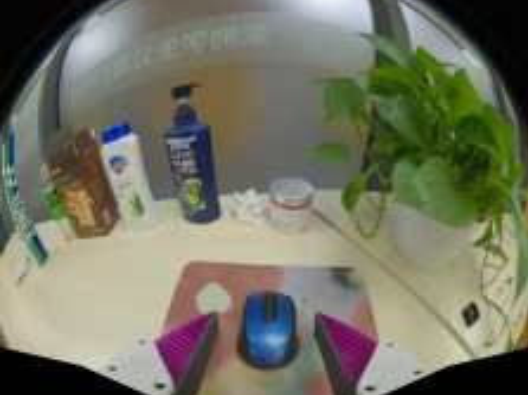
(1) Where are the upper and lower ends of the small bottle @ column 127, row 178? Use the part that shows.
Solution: column 115, row 126 and column 146, row 229
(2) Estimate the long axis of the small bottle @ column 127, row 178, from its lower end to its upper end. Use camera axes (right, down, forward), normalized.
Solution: [-0.01, -0.87, -0.50]
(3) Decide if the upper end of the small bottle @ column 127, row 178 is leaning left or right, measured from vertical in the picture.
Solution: left
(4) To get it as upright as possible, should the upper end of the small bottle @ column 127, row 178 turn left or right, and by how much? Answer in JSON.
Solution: {"turn": "none", "degrees": 0}
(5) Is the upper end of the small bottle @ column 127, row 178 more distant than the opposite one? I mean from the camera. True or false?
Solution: false
